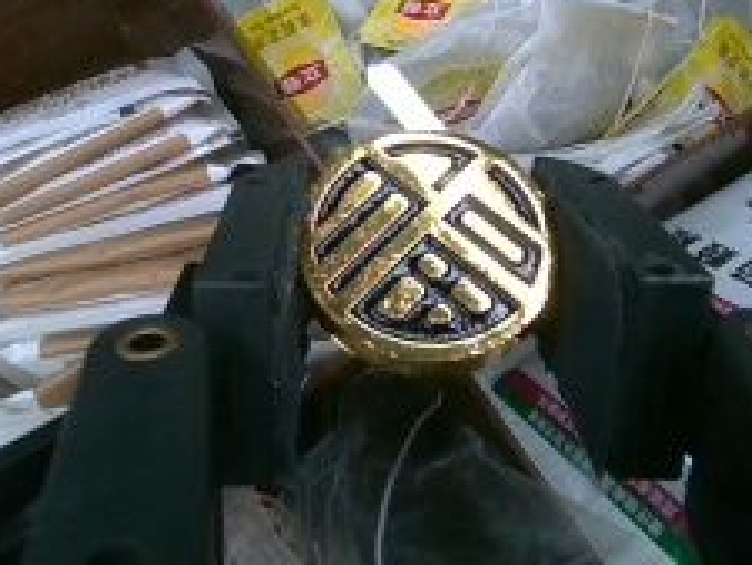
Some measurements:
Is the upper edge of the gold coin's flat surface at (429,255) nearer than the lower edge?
nope
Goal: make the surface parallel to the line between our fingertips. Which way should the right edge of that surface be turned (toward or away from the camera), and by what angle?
turn it away from the camera by 5 deg
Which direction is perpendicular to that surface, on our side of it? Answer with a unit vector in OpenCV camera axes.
x=-0.05, y=-0.38, z=-0.92
